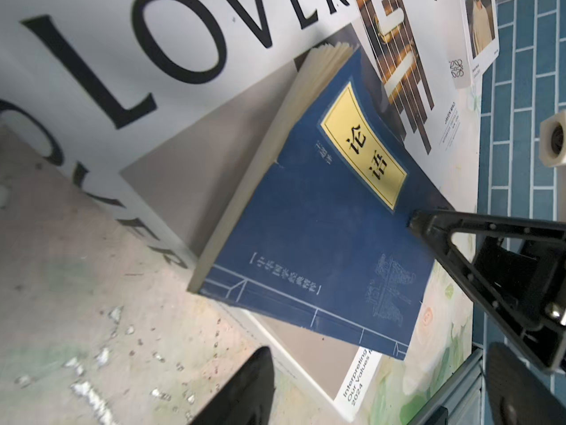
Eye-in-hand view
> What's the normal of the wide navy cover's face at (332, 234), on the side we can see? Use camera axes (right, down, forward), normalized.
[0.53, 0.16, -0.83]
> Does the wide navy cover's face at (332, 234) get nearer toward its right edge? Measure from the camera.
No
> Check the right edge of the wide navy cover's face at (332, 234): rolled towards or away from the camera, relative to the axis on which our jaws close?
Away
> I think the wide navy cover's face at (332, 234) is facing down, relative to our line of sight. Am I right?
Yes
